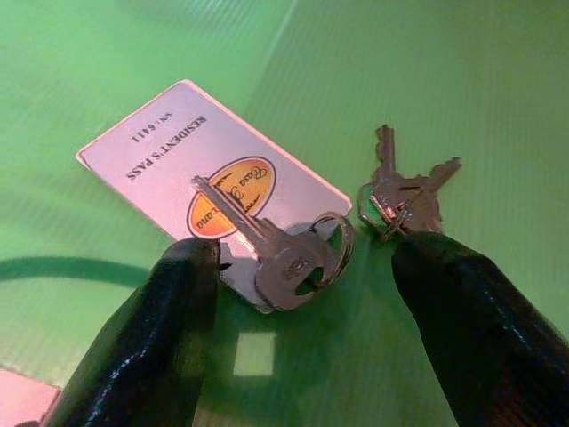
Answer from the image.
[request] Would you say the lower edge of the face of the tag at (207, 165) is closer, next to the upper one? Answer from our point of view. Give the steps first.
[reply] Normal (right, down, forward): [0.19, -0.46, -0.87]
Result: yep
